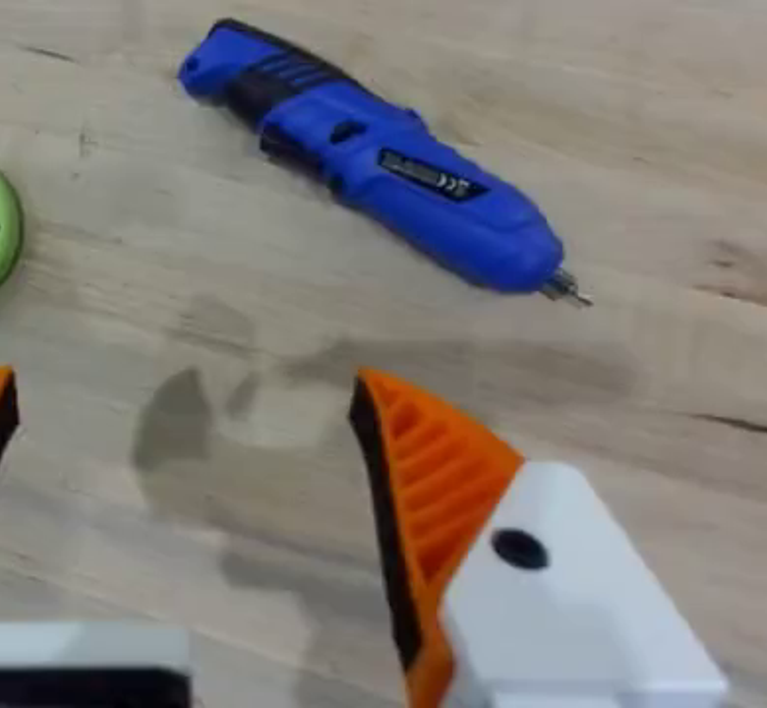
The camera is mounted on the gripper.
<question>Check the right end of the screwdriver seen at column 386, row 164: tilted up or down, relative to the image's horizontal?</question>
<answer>down</answer>
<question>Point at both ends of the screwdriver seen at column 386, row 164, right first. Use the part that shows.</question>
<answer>column 586, row 304 and column 198, row 33</answer>
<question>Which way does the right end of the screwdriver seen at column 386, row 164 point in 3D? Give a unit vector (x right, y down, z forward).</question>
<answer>x=0.78, y=0.62, z=0.06</answer>
